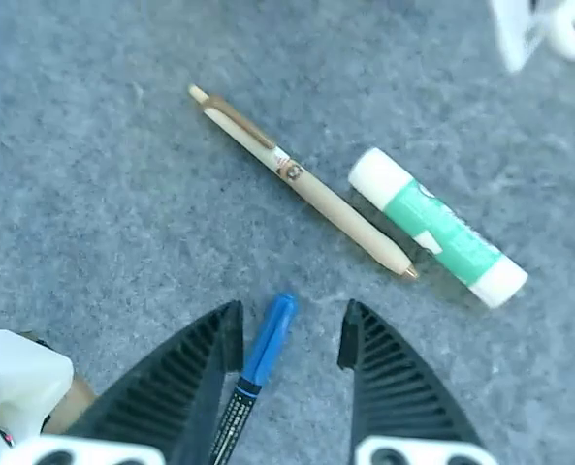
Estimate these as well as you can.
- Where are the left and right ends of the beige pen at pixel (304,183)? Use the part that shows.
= (190,86) and (416,277)
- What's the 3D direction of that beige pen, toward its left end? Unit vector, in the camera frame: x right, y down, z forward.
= (-0.73, -0.65, 0.19)
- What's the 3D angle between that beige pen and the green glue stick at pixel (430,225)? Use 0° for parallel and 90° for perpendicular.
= 6°
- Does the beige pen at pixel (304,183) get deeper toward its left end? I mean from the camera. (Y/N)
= Y
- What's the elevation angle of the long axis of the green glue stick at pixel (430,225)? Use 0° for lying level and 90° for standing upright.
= 2°
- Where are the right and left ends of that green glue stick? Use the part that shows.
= (511,296) and (358,160)
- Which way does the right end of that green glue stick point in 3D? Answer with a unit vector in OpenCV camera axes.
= (0.67, 0.69, -0.27)
